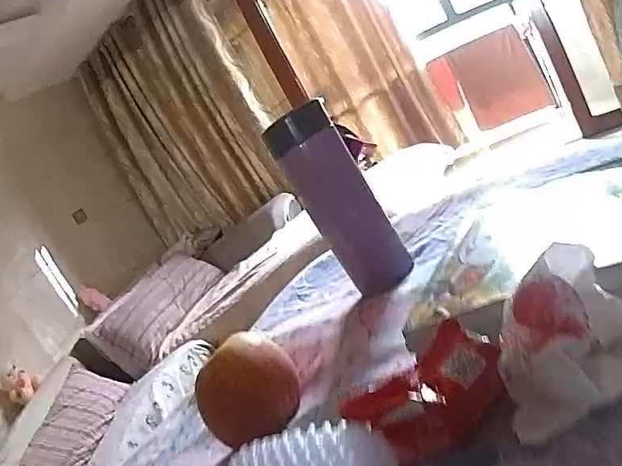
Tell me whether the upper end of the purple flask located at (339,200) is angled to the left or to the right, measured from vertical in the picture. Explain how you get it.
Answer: Ends: upper (289,112); lower (392,288)
Result: To the left.
